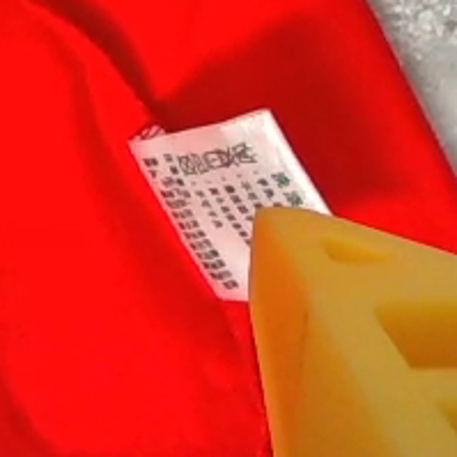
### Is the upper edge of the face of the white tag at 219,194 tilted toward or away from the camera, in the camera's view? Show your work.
Normal (right, down, forward): x=-0.52, y=0.57, z=-0.63
Result: Toward

